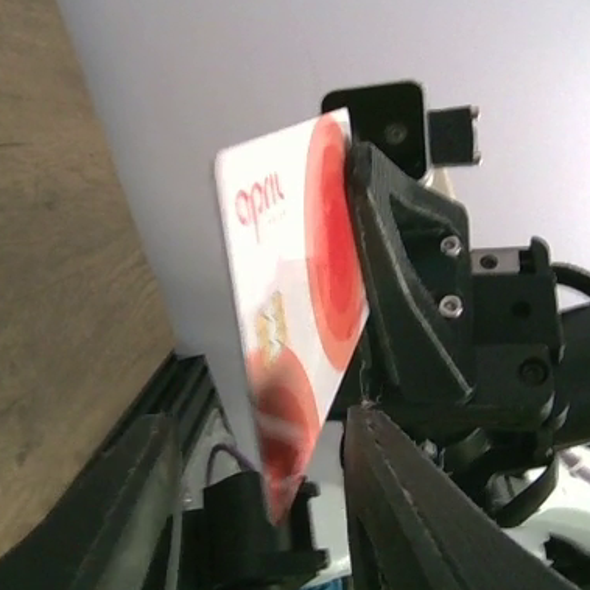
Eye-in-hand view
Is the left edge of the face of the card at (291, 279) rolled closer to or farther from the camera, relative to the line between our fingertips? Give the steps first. Normal (right, down, forward): (0.95, -0.05, -0.31)
Line between the fingertips: (1.00, -0.01, 0.05)
Result: closer to the camera
